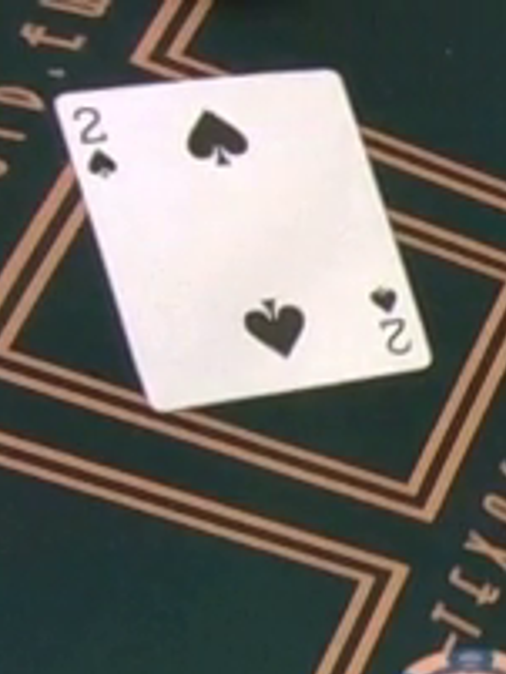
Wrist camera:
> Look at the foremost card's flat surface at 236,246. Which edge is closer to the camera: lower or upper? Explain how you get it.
Normal (right, down, forward): (-0.30, -0.44, -0.85)
Result: the lower edge
